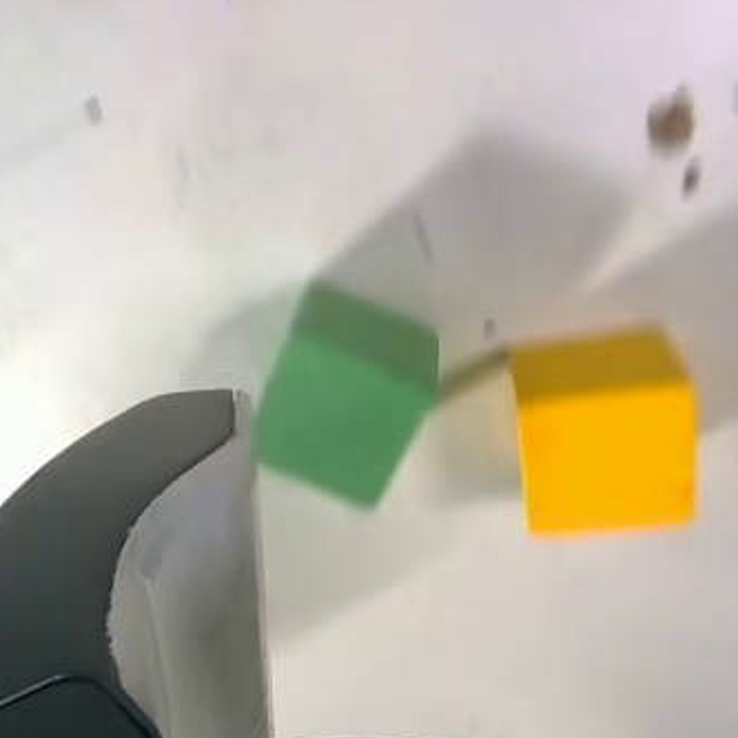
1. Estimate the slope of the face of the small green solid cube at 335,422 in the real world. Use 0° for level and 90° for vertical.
2 degrees
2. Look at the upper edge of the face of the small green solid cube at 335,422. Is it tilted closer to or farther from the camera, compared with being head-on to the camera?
closer
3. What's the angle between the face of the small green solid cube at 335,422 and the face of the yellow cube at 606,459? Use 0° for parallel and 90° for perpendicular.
2 degrees
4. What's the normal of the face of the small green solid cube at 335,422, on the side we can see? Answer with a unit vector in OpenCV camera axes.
(-0.09, 0.36, -0.93)
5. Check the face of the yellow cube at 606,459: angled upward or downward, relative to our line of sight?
down
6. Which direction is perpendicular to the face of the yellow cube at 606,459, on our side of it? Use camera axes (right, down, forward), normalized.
(-0.08, 0.33, -0.94)
